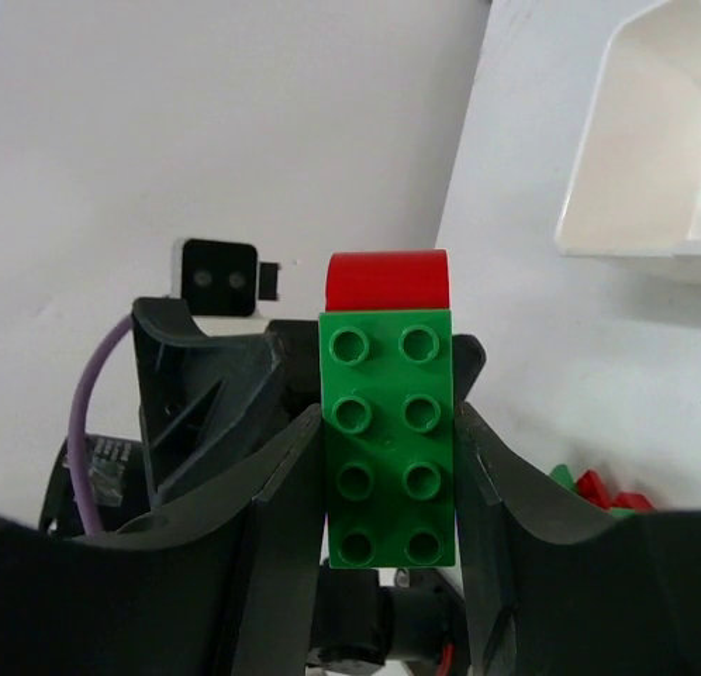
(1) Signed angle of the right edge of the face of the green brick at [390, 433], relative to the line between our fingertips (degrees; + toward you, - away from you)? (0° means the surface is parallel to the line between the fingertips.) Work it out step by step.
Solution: Normal (right, down, forward): [-0.14, 0.00, -0.99]
Line between the fingertips: [0.99, -0.01, -0.12]
Result: 2
